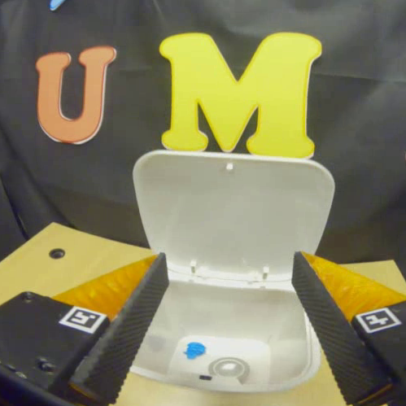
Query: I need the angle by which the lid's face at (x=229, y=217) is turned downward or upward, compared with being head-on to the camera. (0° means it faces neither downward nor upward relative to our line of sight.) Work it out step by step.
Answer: Normal (right, down, forward): (-0.16, 0.59, -0.79)
Result: 40 degrees down
